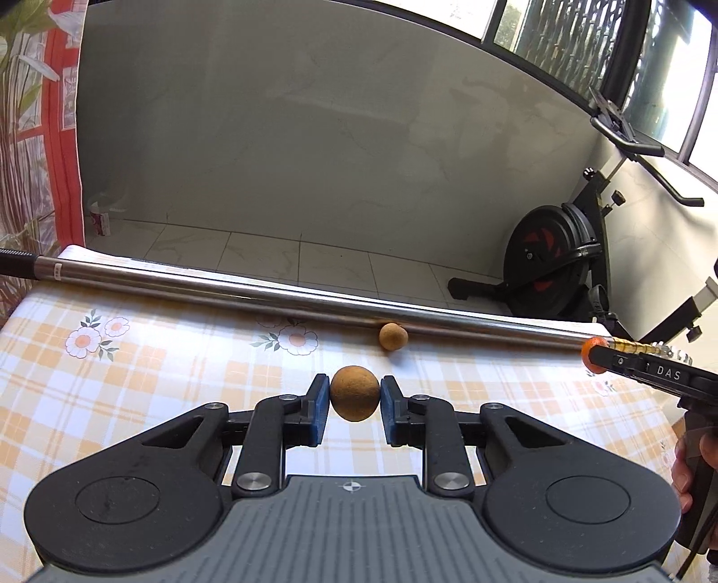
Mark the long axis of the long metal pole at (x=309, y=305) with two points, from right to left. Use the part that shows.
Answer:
(x=591, y=341) and (x=32, y=265)
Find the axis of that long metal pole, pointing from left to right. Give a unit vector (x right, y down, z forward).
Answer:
[0.96, 0.14, 0.24]
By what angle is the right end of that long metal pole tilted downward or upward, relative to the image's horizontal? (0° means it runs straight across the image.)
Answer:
down by 8°
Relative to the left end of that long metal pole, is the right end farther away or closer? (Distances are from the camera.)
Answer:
farther away
